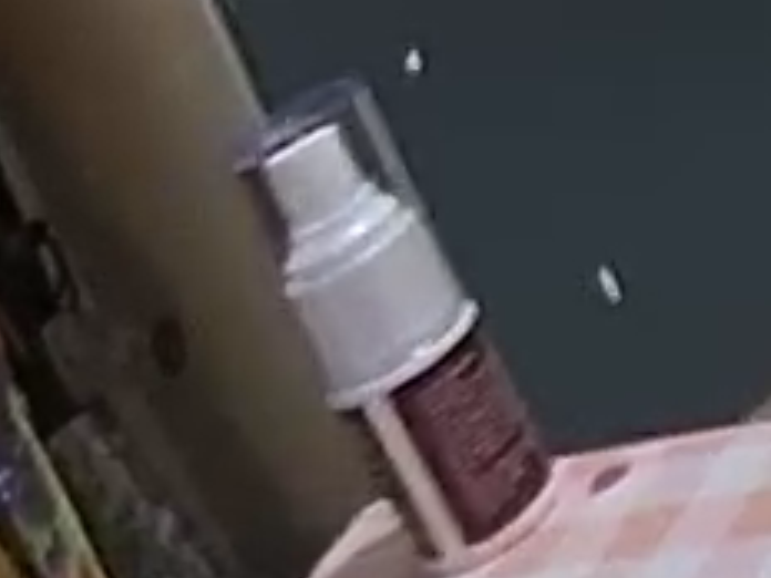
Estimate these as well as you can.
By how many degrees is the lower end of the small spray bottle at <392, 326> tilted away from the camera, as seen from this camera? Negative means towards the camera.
6
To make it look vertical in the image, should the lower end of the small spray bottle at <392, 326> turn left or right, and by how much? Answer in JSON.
{"turn": "left", "degrees": 25}
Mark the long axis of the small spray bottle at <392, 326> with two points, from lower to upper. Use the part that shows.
<499, 539> and <294, 110>
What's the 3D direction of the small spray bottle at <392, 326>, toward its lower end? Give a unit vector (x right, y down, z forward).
x=0.47, y=0.88, z=0.09
